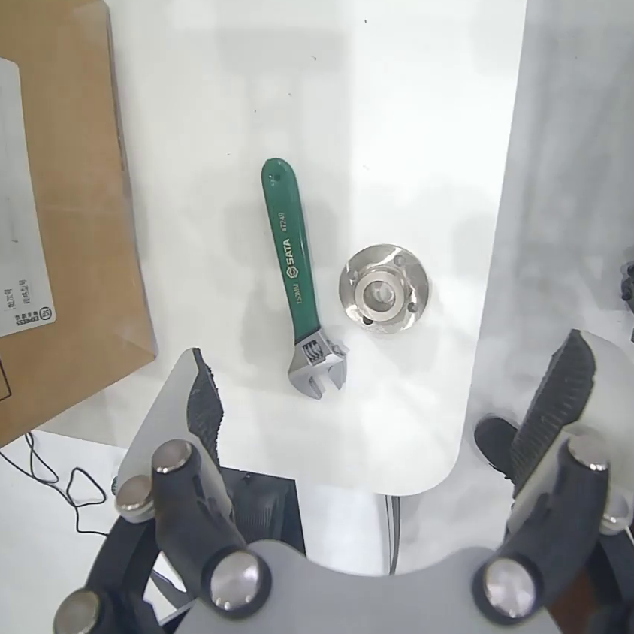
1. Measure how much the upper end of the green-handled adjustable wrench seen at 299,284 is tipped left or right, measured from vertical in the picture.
11° left
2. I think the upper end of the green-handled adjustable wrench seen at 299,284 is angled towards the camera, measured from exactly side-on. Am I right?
yes
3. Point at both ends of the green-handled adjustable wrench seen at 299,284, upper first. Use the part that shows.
274,158 and 322,397
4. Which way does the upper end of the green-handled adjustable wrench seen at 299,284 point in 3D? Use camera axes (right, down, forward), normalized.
(-0.18, -0.96, -0.23)
